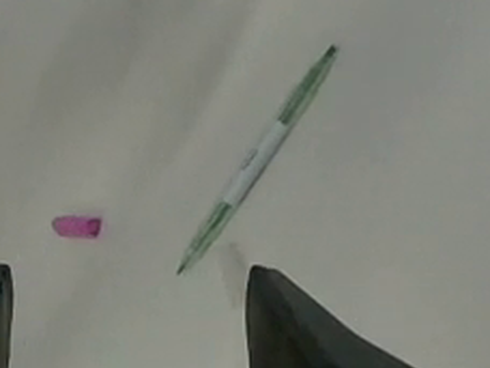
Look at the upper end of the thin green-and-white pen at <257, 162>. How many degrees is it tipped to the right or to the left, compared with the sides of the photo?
Right by 35 deg
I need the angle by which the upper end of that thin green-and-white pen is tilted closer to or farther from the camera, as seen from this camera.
Closer by 5 deg
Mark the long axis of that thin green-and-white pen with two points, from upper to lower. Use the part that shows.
<336, 46> and <179, 274>
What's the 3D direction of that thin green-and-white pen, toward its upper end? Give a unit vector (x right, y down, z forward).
(0.56, -0.82, -0.11)
